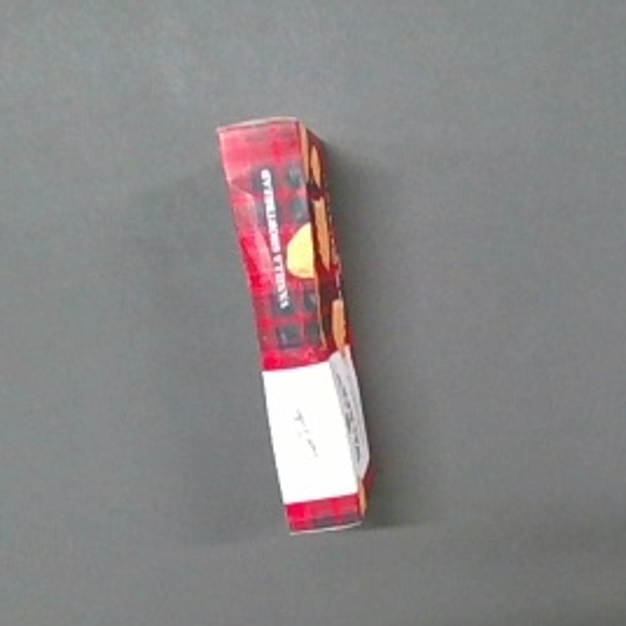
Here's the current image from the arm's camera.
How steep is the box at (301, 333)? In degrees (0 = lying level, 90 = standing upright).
0°
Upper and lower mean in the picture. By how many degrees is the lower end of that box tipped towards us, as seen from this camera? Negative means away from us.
-4
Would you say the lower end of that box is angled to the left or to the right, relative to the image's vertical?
to the right
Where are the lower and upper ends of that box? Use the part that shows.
(330, 529) and (270, 119)
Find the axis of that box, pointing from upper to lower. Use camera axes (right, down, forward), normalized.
[0.13, 0.99, 0.05]
